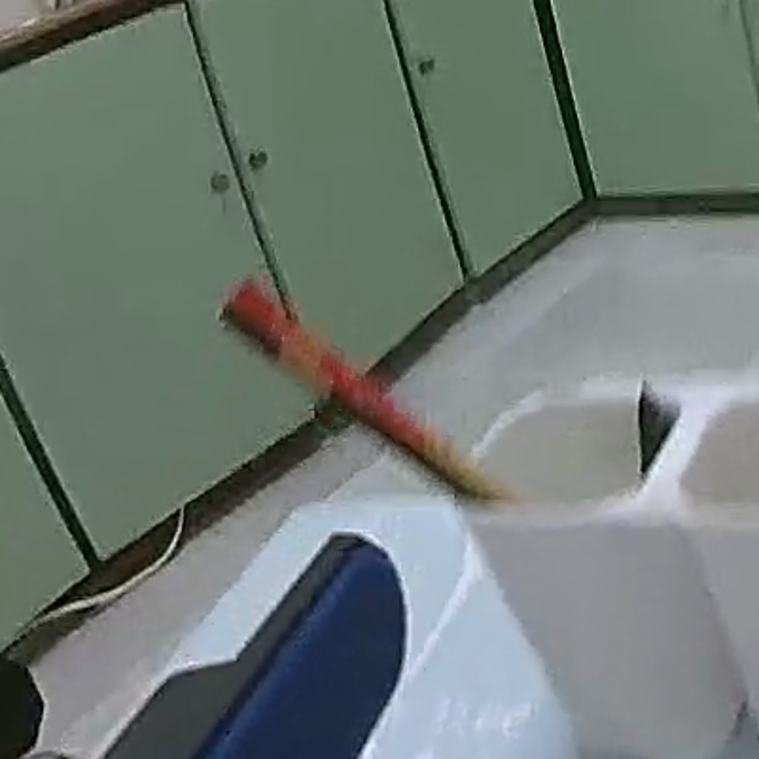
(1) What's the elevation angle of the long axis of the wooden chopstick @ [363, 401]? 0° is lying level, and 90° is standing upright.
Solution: 60 deg
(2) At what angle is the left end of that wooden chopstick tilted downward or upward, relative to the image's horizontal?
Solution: up by 38 deg
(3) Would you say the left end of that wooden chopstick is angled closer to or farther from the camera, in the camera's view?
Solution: closer
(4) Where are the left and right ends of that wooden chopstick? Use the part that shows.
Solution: [229, 293] and [502, 504]
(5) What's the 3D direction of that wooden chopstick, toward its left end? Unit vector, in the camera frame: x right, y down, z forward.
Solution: (-0.76, -0.58, -0.30)
